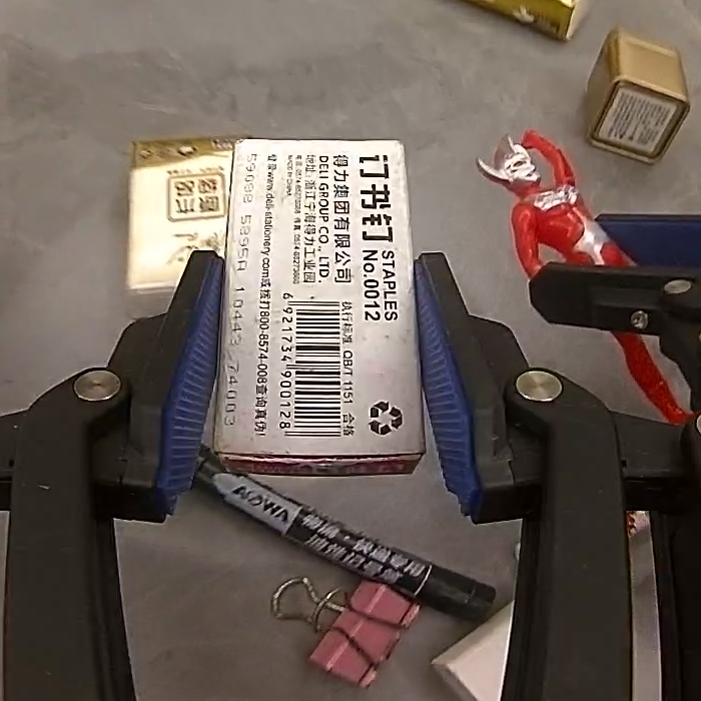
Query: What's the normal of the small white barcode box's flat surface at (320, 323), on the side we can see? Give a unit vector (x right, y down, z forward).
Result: (0.08, -0.24, -0.97)
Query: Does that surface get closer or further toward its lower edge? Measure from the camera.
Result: Closer.
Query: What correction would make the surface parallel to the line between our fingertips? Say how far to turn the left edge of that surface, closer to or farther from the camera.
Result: Turn it 1 degree farther from the camera.
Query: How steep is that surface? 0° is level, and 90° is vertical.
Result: 12 degrees.
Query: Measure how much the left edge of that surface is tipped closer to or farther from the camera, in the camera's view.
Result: 2 degrees closer.
